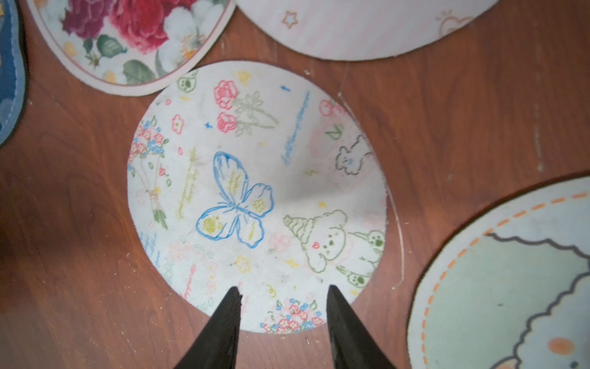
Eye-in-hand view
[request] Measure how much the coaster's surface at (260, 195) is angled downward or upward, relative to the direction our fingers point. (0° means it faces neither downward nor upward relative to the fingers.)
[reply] up by 16°
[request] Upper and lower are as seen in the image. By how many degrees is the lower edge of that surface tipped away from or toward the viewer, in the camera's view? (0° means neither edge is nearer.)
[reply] away by 14°
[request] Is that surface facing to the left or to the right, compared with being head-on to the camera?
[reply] left
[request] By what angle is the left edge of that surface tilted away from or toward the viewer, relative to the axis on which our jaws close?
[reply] away by 11°
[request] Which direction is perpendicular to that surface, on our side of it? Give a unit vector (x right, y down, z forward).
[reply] (-0.16, 0.19, -0.97)
